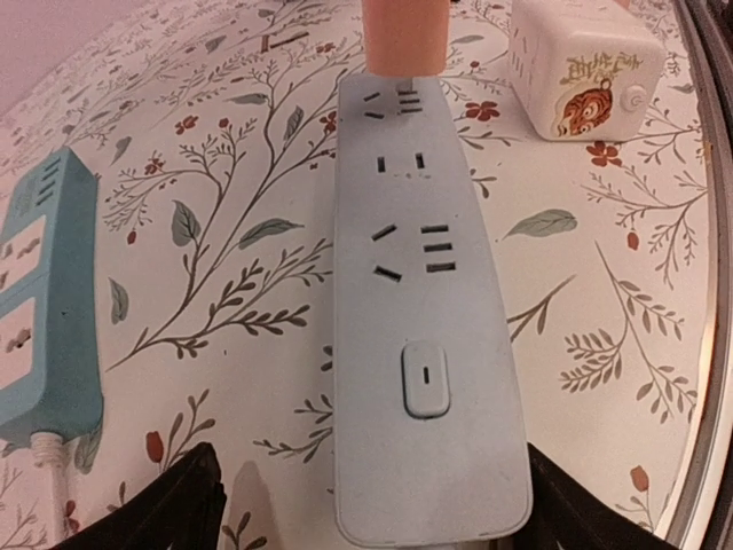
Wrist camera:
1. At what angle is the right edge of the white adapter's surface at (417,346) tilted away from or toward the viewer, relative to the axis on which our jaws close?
6° toward
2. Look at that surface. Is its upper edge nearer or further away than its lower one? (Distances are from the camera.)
further away
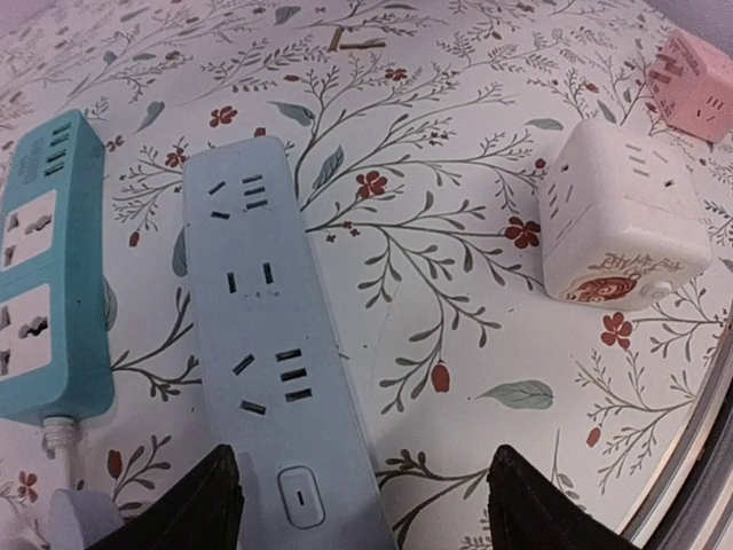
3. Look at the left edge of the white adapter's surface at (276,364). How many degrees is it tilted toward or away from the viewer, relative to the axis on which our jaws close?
2° toward
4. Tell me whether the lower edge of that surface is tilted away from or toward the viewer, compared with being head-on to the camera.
toward
